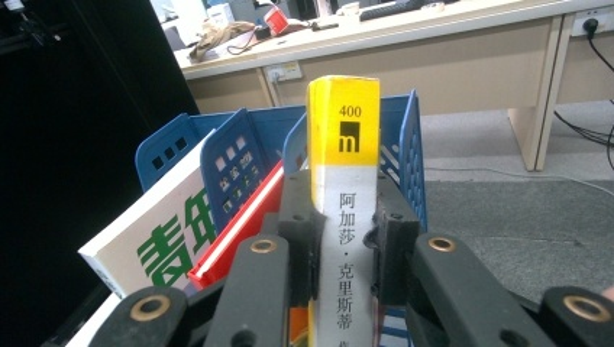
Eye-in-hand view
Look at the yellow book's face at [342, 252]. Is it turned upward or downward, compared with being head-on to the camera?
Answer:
down
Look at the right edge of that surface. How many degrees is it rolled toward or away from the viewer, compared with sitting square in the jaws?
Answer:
3° away
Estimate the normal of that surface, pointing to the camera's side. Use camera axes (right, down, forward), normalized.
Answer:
(0.07, 0.07, -1.00)
